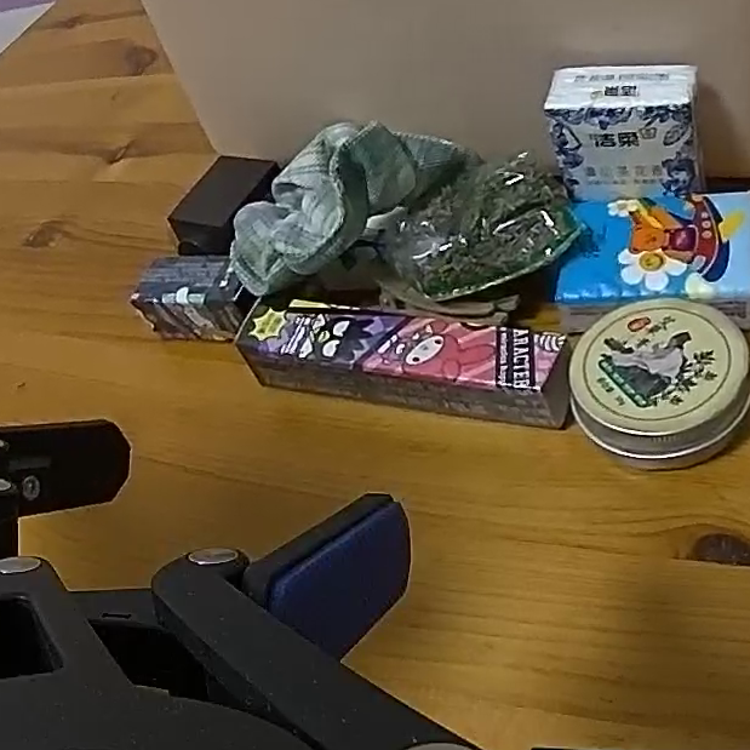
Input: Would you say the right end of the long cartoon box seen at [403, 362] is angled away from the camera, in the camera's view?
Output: No
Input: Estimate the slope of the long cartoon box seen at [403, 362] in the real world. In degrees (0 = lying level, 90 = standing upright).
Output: 0 deg
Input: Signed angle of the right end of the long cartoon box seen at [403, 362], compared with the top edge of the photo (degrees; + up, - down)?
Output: -9
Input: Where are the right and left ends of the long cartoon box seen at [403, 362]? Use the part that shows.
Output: [572, 386] and [236, 335]
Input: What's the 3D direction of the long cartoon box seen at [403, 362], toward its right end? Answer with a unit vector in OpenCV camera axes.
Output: x=0.87, y=0.13, z=-0.48
